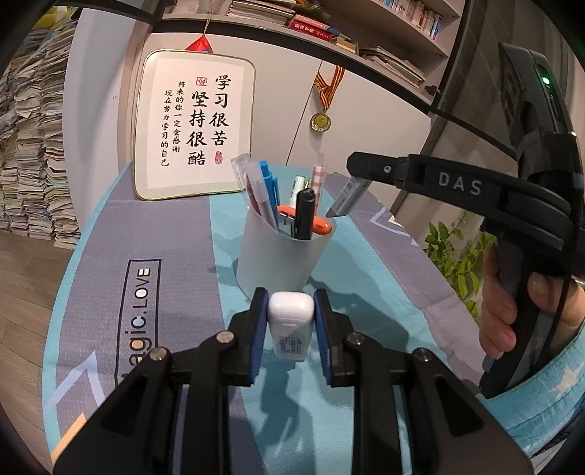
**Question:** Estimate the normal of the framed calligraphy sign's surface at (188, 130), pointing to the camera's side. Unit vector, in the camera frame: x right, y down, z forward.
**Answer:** [0.61, 0.26, -0.75]

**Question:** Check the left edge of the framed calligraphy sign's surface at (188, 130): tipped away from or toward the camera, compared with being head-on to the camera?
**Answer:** toward

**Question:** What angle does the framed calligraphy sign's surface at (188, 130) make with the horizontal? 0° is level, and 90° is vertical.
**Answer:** 65 deg

